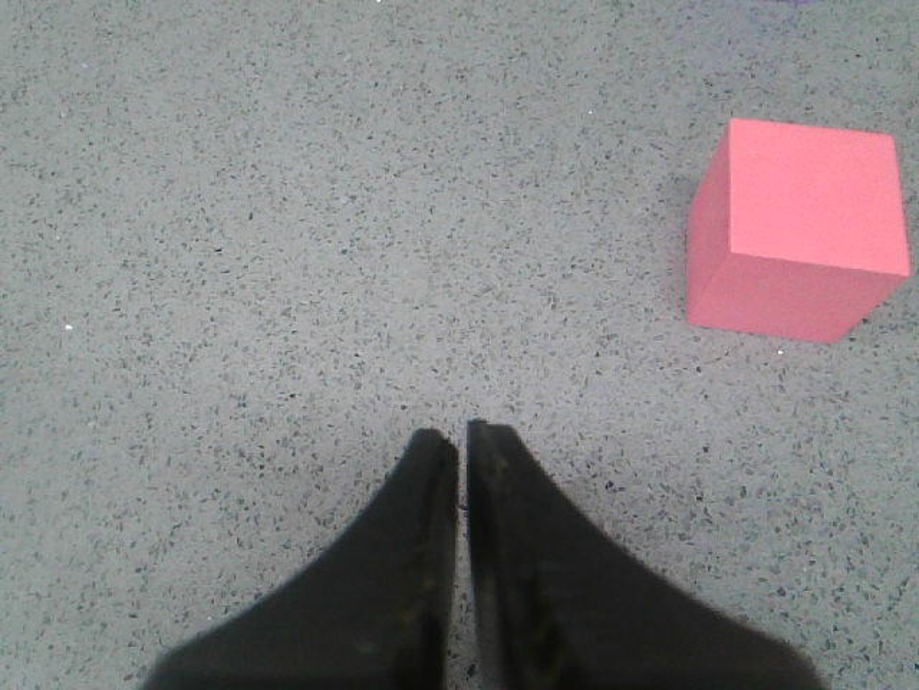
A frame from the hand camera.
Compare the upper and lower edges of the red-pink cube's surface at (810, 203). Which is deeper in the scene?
Upper
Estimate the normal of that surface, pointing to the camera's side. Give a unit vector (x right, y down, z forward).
x=-0.04, y=-0.38, z=-0.92
